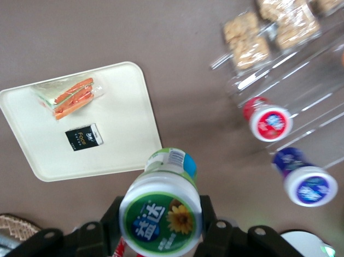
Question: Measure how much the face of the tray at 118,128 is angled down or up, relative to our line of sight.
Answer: 21° down

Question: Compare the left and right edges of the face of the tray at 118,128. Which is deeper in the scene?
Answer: left

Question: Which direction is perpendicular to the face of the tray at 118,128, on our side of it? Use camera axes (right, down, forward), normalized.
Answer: x=-0.12, y=0.34, z=-0.93

